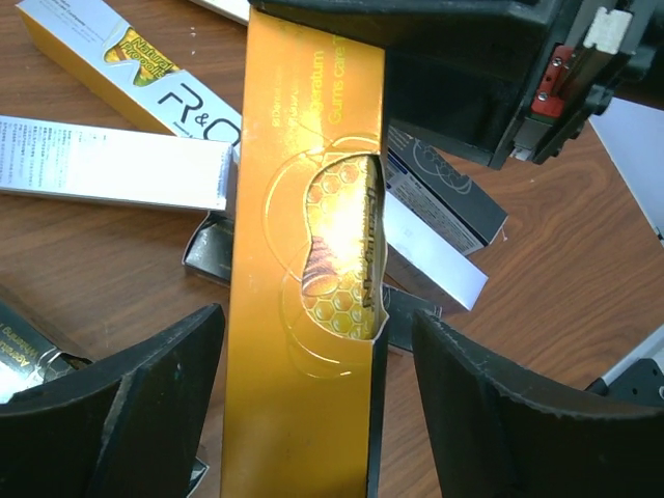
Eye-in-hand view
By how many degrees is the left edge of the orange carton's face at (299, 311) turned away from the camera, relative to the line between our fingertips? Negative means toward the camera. 1
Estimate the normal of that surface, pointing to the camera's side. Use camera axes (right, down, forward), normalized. (-0.01, -0.07, -1.00)
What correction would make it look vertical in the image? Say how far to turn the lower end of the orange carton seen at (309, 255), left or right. turn it right by 1°
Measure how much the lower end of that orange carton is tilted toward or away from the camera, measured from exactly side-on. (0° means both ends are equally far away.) toward by 3°
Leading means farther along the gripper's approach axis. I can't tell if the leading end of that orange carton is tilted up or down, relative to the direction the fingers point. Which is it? up
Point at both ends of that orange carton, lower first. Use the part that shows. (306, 497) and (313, 14)
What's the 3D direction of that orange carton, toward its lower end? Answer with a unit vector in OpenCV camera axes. (-0.01, 1.00, -0.06)
